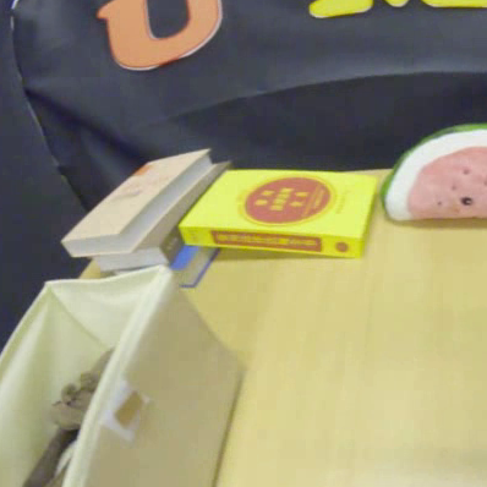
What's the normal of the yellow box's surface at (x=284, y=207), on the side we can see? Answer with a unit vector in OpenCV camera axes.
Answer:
[-0.20, -0.75, -0.63]
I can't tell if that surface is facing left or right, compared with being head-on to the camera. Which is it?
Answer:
Left.
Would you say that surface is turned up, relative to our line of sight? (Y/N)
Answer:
Y
